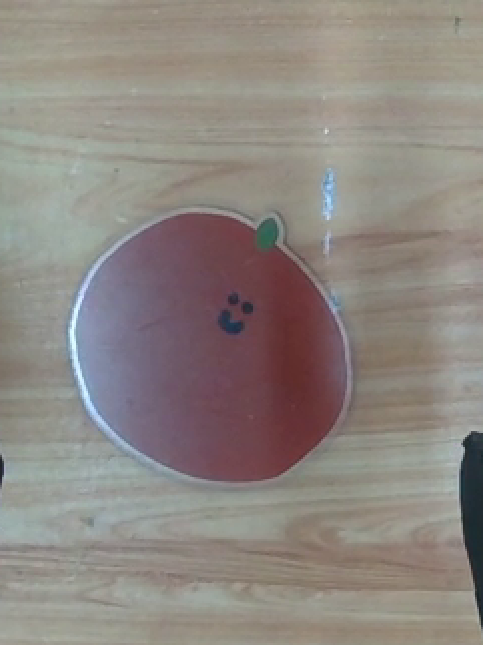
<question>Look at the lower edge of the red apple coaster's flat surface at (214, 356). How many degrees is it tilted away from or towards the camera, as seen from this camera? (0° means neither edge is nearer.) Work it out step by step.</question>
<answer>Normal (right, down, forward): x=-0.10, y=0.07, z=-0.99
Result: Away from the camera by 6°</answer>
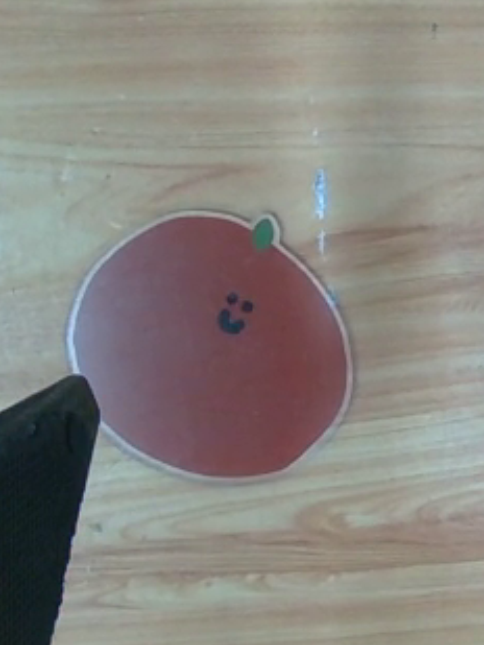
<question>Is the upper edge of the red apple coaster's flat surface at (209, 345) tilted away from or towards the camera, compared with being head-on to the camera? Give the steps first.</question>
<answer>Normal (right, down, forward): x=-0.07, y=0.13, z=-0.99
Result: Towards the camera</answer>
